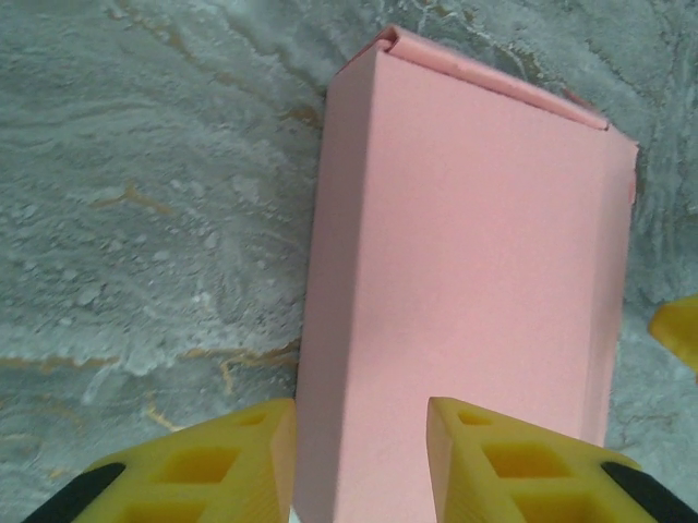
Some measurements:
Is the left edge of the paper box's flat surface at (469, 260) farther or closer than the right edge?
closer

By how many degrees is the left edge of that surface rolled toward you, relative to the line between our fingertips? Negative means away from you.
28

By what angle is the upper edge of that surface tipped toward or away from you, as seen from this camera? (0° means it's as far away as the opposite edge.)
4 degrees toward

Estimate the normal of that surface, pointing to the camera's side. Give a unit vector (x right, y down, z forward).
x=0.44, y=0.05, z=-0.90

